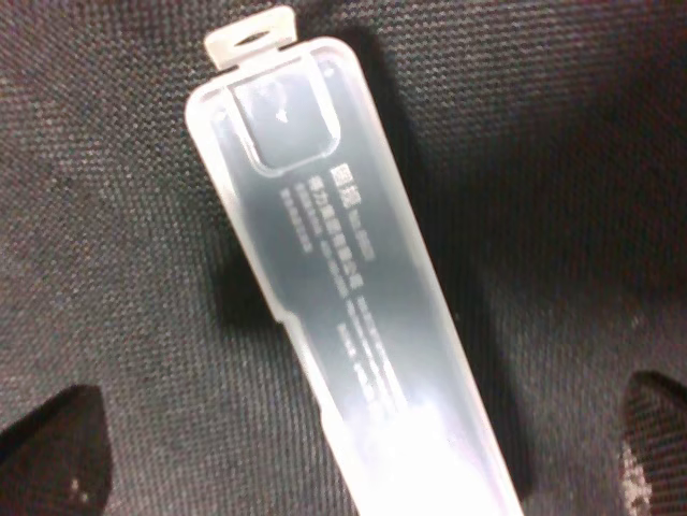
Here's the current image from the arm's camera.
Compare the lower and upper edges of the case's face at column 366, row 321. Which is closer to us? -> The upper edge.
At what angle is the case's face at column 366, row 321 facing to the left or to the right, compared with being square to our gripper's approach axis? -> To the right by 4 degrees.
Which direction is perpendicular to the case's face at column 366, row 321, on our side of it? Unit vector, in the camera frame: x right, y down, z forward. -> [0.07, 0.33, -0.94]
